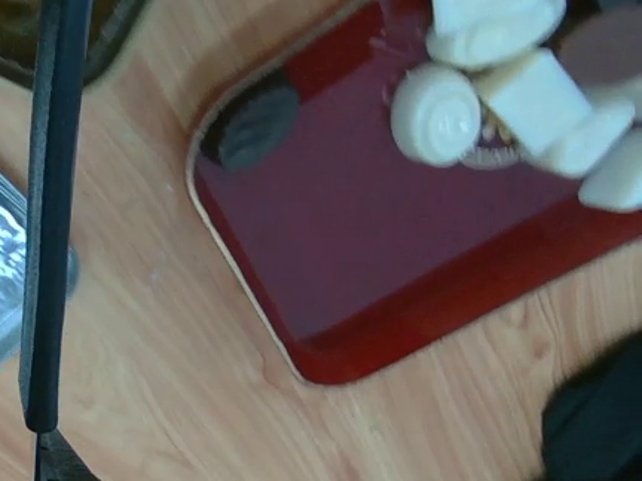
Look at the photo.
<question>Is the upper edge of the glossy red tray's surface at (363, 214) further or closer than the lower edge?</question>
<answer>Closer.</answer>
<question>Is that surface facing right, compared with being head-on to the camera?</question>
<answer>Yes.</answer>
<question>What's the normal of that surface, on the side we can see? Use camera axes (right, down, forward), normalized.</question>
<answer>x=0.46, y=0.51, z=-0.73</answer>
